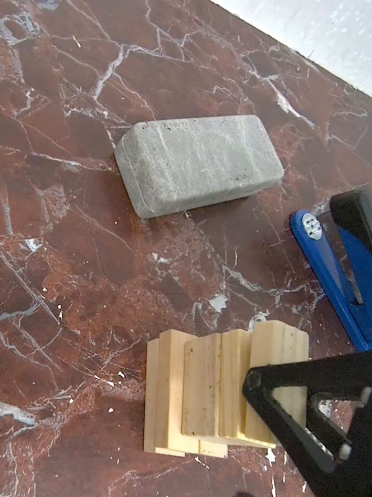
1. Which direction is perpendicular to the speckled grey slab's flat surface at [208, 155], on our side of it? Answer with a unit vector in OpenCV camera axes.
[0.64, -0.37, -0.67]
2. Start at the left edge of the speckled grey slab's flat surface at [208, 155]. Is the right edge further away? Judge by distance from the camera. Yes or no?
yes
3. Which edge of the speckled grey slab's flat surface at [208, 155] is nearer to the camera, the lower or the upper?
the lower edge
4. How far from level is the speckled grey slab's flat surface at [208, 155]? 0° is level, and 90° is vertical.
1°
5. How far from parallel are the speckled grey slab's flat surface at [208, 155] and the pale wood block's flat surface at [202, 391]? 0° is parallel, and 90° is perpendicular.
89°
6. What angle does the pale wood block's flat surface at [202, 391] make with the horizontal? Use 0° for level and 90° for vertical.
88°
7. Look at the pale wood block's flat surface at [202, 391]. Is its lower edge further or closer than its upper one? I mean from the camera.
closer
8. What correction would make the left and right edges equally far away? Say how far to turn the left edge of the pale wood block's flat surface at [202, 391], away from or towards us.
turn it towards us by 46°
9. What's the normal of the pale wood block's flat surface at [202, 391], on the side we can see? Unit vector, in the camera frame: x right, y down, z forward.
[-0.75, -0.34, -0.56]
